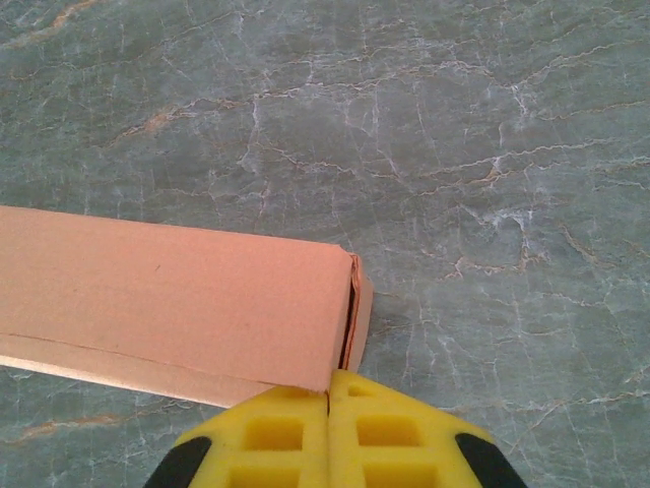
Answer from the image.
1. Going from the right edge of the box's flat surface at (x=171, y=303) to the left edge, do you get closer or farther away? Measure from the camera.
farther away
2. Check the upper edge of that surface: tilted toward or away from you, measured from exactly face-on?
away
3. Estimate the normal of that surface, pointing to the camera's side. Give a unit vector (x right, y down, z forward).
(-0.12, -0.45, -0.89)
